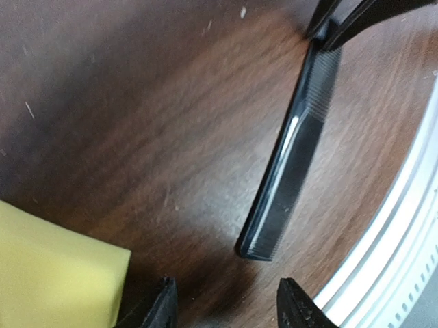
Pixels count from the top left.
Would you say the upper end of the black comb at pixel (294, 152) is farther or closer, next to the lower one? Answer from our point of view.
Farther
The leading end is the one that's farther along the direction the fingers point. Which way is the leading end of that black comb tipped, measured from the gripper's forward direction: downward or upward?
Upward
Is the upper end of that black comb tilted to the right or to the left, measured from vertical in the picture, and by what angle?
19° to the right
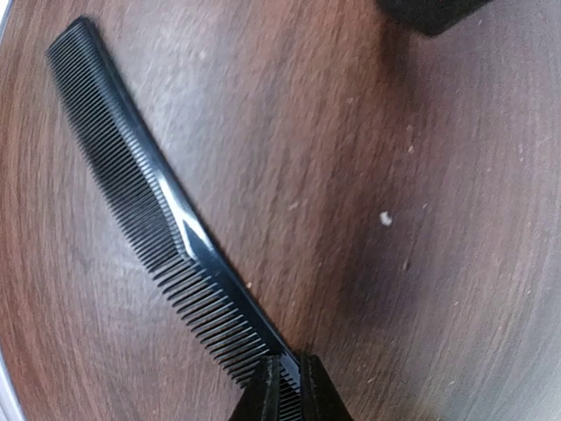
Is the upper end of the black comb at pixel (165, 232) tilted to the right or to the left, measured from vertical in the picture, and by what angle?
33° to the left
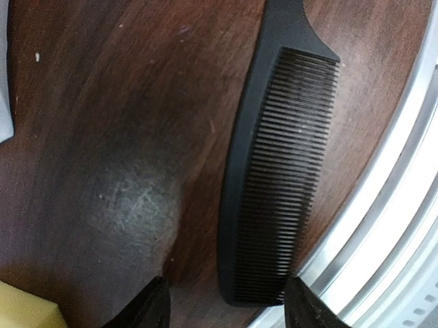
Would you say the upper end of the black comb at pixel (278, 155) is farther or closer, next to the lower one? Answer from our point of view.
Closer
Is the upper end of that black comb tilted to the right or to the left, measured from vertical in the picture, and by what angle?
11° to the right
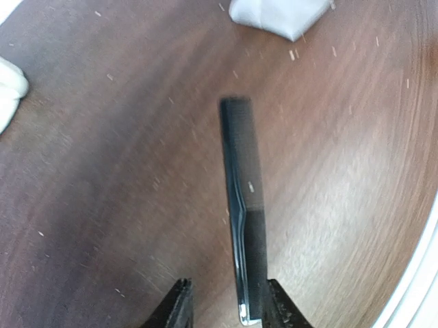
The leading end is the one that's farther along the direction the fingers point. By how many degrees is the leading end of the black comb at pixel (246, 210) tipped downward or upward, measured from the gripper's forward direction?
56° upward
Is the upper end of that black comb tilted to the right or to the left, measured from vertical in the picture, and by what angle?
5° to the left
